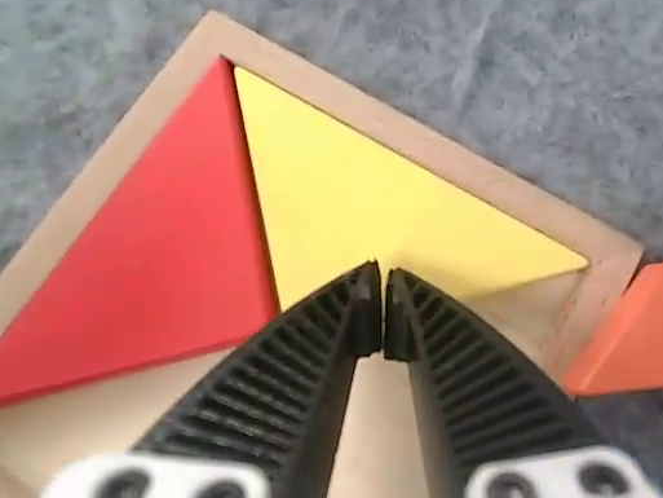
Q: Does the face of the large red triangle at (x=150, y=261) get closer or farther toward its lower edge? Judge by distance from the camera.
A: Closer.
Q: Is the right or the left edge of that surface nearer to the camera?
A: Right.
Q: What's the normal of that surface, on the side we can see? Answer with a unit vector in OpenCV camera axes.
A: x=-0.14, y=-0.18, z=-0.97
